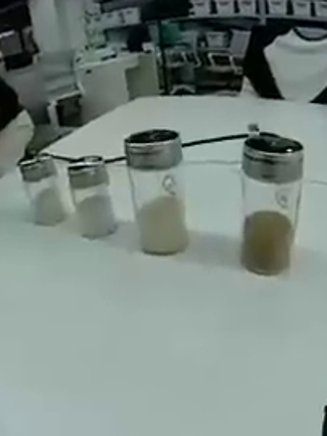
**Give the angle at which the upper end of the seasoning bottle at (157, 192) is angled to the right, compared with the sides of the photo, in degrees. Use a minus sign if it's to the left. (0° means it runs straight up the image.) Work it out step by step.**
Ends: upper (150, 131); lower (164, 254)
Result: -7

